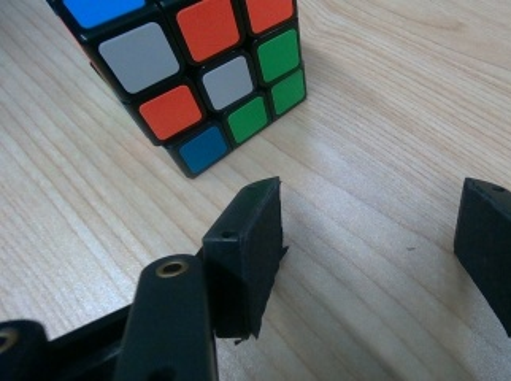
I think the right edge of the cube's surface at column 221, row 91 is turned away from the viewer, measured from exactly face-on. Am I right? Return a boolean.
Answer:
true
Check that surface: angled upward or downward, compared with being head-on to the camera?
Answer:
down
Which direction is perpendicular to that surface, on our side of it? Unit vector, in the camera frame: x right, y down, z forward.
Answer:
(0.59, 0.56, -0.58)
